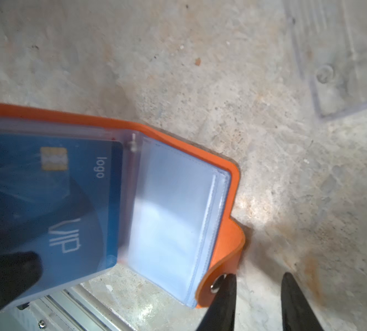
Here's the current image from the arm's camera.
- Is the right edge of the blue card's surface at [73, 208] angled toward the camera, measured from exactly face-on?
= nope
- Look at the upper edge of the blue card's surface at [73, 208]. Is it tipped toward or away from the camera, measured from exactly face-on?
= toward the camera
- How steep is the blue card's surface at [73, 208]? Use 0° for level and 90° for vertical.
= 75 degrees
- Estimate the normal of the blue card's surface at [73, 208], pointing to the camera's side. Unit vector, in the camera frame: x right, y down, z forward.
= [0.56, 0.33, -0.76]
